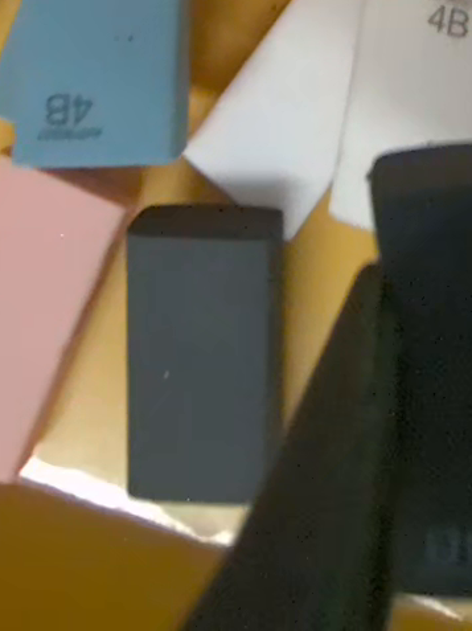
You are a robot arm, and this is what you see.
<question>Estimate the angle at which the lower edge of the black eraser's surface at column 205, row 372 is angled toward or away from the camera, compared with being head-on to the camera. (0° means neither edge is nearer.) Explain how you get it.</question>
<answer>Normal (right, down, forward): (-0.24, 0.44, -0.87)
Result: 30° away</answer>
